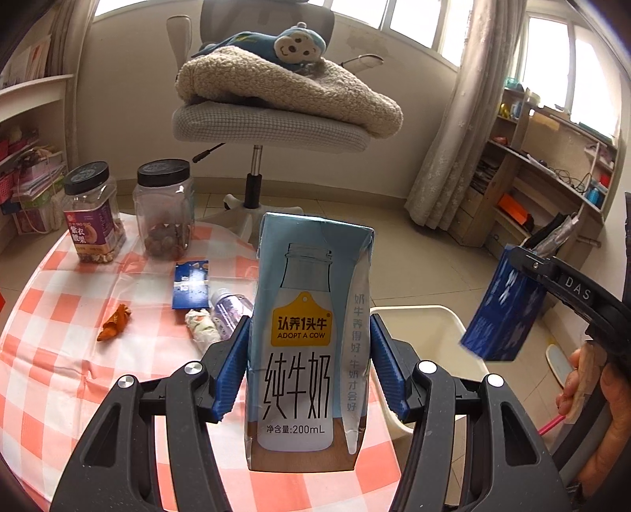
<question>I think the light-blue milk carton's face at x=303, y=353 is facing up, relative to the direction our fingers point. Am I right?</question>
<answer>yes</answer>
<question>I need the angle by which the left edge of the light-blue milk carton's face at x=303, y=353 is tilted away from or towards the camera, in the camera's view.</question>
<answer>towards by 12°</answer>
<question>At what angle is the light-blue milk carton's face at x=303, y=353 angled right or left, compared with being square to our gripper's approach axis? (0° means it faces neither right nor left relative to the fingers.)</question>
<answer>right by 14°</answer>
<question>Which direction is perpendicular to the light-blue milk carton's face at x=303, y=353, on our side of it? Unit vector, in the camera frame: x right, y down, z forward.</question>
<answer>x=0.25, y=-0.24, z=-0.94</answer>
